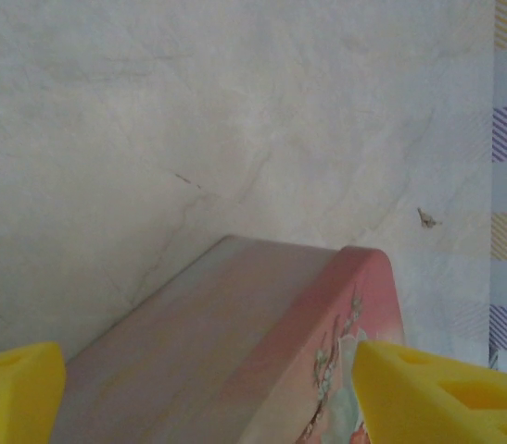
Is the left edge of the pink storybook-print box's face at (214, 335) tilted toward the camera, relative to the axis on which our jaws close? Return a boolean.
false

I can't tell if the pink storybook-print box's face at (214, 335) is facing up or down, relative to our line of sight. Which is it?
up

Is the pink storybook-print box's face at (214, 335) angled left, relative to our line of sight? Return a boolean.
true

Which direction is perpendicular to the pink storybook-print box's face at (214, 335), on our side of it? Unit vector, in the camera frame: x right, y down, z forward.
[-0.31, -0.87, -0.40]

